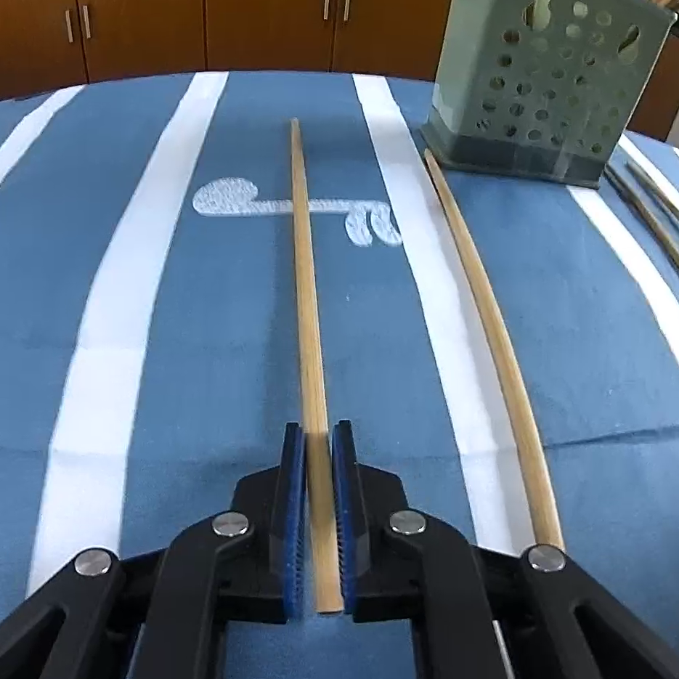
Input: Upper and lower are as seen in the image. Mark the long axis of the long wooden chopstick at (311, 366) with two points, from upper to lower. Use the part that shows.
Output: (295, 118) and (329, 613)
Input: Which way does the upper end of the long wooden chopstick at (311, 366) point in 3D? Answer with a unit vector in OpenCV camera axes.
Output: x=-0.10, y=-0.78, z=0.62
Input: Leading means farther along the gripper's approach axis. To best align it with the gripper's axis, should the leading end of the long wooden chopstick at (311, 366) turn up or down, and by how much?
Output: turn it 34° down
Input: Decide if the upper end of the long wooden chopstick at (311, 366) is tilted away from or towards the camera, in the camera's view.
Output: away from the camera
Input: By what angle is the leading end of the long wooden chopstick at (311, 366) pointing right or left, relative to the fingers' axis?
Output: 4° left
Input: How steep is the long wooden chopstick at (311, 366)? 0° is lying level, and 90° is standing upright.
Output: 1°
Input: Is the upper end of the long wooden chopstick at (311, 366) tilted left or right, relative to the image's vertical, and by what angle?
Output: 4° left
